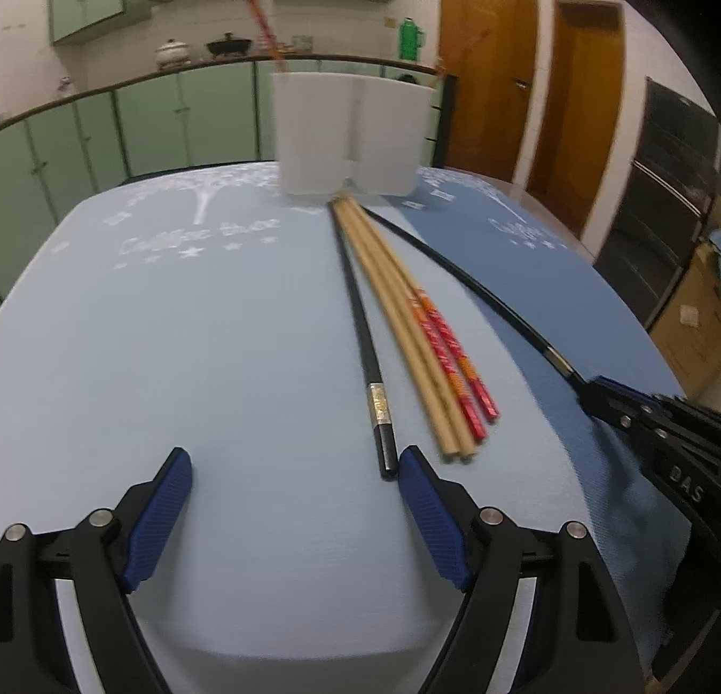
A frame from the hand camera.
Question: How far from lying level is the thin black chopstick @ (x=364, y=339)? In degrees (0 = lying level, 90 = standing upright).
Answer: 1 deg.

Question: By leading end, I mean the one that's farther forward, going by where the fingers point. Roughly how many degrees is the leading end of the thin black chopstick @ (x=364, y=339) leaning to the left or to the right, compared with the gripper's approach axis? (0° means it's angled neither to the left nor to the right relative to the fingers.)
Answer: 1 deg left.

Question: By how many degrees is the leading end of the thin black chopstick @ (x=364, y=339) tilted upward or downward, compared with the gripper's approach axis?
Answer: 35 deg up.

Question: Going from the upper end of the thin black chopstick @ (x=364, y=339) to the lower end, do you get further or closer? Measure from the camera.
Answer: Closer.

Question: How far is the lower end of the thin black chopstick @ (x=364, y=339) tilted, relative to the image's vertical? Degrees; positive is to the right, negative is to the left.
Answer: 13

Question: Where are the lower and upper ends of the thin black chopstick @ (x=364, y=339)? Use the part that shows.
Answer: (x=391, y=478) and (x=329, y=203)

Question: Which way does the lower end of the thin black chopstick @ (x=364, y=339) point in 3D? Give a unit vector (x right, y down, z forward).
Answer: [0.15, 0.74, -0.66]

